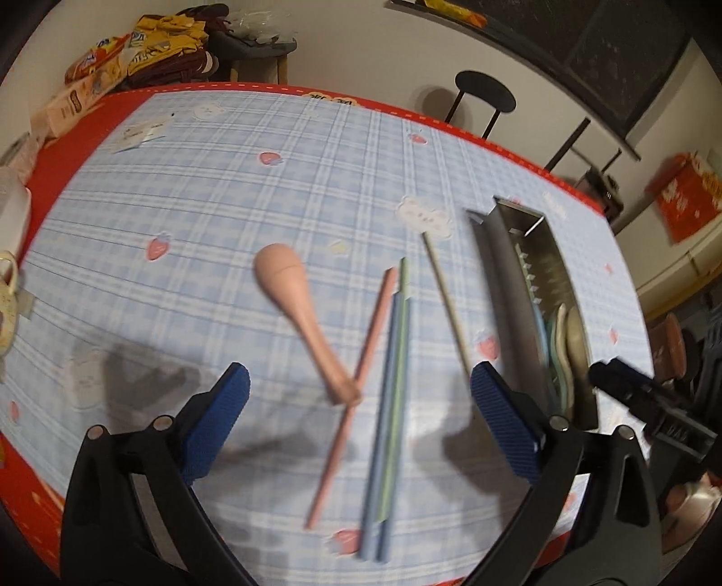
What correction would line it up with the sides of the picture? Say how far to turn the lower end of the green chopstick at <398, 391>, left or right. turn it 5 degrees right
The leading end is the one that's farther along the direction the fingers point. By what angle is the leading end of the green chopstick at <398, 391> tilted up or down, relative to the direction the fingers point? 46 degrees up
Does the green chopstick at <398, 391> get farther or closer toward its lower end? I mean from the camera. closer
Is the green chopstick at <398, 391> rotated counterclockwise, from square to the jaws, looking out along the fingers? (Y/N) N
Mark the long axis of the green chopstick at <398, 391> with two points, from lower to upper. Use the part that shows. <383, 522> and <406, 257>
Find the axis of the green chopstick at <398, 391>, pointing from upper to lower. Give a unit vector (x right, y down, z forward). x=-0.11, y=0.88, z=-0.46
